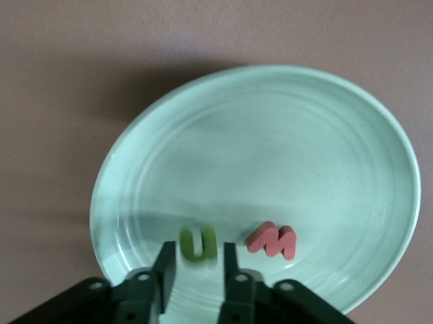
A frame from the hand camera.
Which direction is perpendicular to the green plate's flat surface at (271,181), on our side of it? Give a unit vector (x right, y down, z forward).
[0.04, 0.37, -0.93]
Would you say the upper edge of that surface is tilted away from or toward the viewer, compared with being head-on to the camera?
Toward
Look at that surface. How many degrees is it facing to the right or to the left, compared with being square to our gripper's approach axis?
2° right
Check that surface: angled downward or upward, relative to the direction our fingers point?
Down
